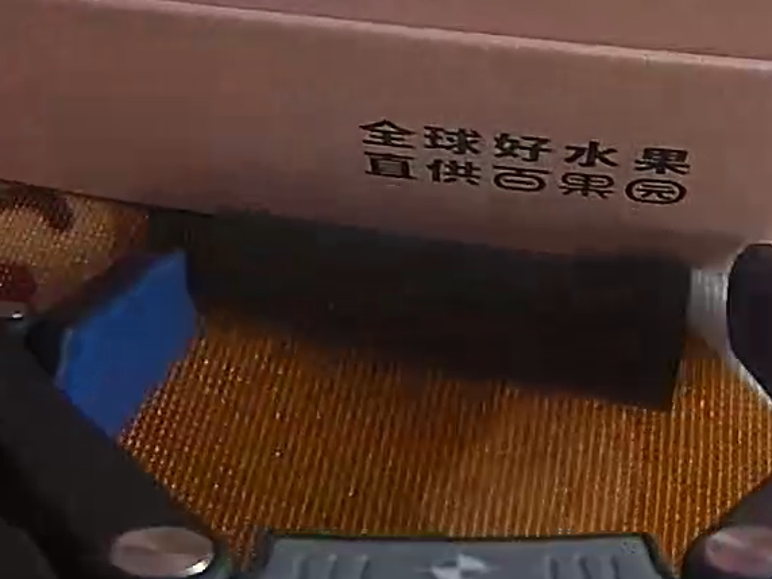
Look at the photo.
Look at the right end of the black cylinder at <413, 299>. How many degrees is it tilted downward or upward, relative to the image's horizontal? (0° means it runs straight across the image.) down by 12°
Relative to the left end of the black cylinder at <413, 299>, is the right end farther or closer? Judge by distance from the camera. closer
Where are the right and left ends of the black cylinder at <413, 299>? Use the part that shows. <681, 346> and <147, 238>
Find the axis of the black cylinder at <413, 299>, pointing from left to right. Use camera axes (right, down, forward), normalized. [0.97, 0.20, -0.16]
